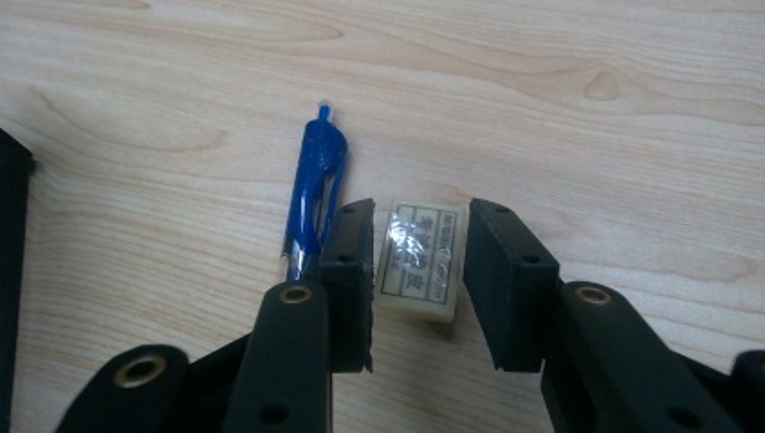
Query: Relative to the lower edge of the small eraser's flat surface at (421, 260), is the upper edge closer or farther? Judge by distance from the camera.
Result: Farther.
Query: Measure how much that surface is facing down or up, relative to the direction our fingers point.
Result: Up by 41 deg.
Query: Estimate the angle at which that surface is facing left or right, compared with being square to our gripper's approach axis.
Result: Left by 6 deg.
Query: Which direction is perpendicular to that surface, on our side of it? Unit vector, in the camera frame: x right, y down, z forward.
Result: x=-0.07, y=-0.39, z=-0.92
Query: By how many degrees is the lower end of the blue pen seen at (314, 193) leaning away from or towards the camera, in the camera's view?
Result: Towards by 26 deg.
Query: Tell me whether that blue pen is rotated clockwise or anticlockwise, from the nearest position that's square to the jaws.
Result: Clockwise.
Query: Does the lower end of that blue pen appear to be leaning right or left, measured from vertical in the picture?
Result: Left.
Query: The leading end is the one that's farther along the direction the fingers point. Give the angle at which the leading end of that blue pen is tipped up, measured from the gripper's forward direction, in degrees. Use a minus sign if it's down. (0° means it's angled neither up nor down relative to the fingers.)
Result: 49
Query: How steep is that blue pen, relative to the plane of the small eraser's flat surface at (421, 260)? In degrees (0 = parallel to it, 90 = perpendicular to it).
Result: 1 deg.
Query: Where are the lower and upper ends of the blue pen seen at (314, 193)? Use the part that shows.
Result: (296, 281) and (332, 104)
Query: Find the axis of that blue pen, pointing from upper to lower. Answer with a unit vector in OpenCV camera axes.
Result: x=-0.11, y=0.91, z=-0.39
